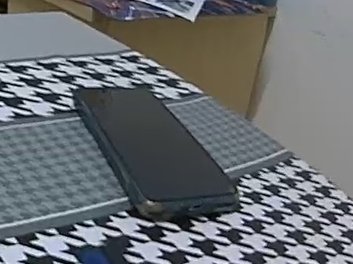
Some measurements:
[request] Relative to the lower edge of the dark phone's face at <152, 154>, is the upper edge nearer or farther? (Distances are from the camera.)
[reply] Farther
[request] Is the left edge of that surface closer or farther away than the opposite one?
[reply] Closer
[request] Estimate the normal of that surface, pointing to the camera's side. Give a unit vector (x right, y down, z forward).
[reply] [0.23, -0.87, -0.44]
